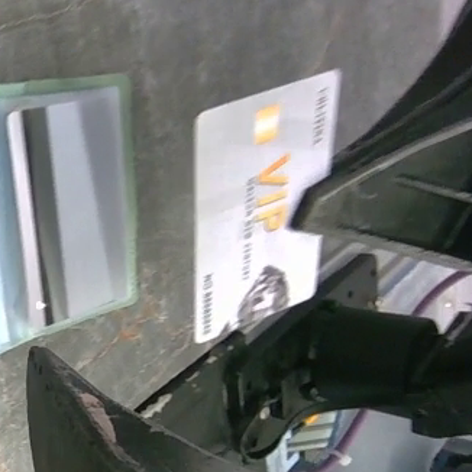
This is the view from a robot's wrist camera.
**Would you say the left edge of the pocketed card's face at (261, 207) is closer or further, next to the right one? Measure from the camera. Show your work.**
Normal (right, down, forward): x=0.67, y=0.34, z=-0.66
Result: closer

